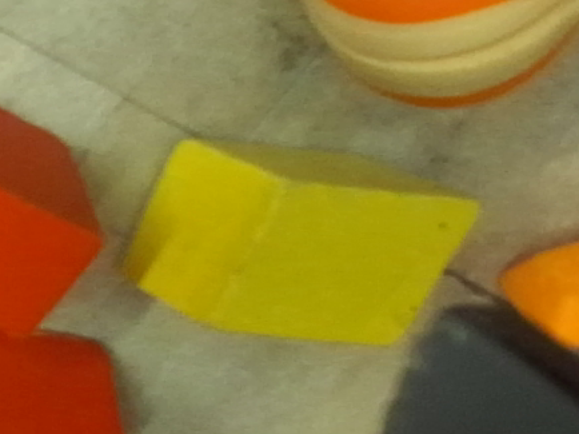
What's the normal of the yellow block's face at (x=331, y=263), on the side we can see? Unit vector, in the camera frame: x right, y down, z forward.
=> x=0.50, y=0.46, z=-0.73
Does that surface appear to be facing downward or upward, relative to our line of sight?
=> down
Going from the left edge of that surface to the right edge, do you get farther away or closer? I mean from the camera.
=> farther away
